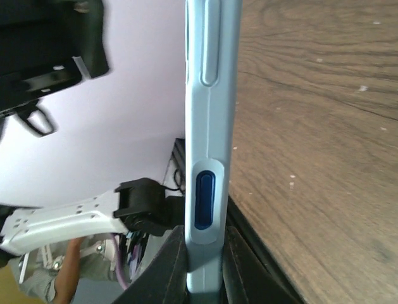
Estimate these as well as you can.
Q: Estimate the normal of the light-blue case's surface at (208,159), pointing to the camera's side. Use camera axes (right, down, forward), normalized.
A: x=0.04, y=0.30, z=-0.95
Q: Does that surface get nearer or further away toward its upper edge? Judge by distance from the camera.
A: nearer
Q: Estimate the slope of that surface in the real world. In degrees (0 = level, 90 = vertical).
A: 75°
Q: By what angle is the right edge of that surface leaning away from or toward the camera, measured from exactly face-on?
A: away by 5°
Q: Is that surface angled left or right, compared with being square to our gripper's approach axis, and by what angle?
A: right by 4°
